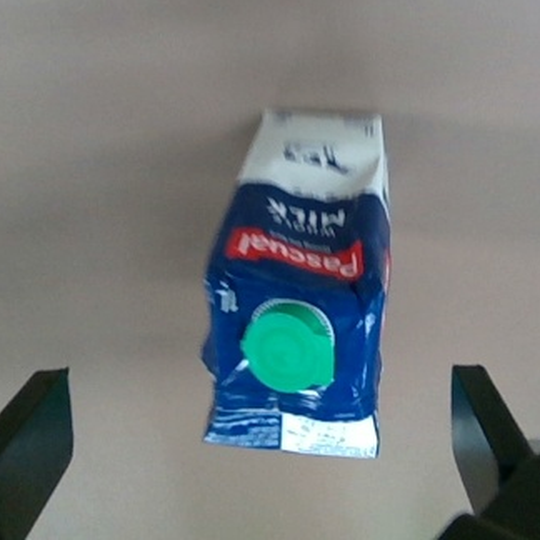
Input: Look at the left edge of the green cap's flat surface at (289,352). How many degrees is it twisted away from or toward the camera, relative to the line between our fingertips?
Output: 11° away from the camera
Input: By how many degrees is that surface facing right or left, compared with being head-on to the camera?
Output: 14° left
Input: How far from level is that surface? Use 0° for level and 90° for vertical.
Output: 10°
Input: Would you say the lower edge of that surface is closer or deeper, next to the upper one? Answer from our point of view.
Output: deeper
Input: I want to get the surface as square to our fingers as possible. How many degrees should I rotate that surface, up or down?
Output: turn it 5° up
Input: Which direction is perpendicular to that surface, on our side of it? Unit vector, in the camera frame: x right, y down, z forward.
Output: x=-0.23, y=0.38, z=-0.90
